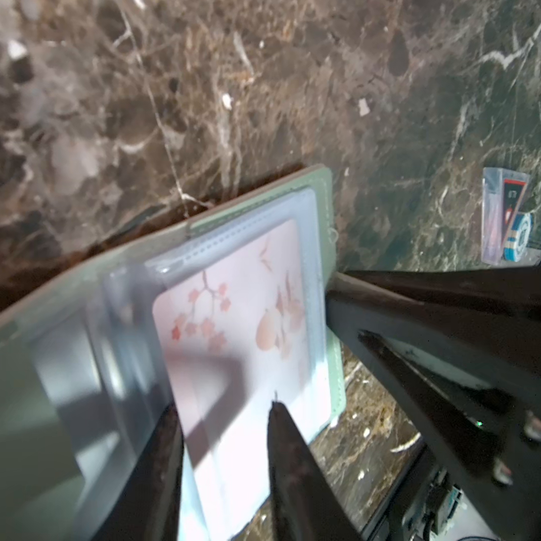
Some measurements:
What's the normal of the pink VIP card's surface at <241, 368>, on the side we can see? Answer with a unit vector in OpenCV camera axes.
(0.74, 0.23, -0.64)
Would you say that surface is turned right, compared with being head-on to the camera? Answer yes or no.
yes
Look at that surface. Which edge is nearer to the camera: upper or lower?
upper
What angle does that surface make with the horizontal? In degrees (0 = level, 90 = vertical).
4°
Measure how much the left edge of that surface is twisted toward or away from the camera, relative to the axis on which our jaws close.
toward by 39°
